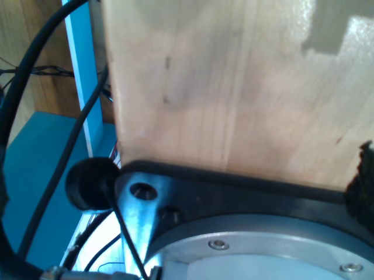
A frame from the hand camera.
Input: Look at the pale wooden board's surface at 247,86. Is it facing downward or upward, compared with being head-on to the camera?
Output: down
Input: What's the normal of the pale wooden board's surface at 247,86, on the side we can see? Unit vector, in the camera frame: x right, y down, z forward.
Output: (-0.16, 0.67, -0.73)
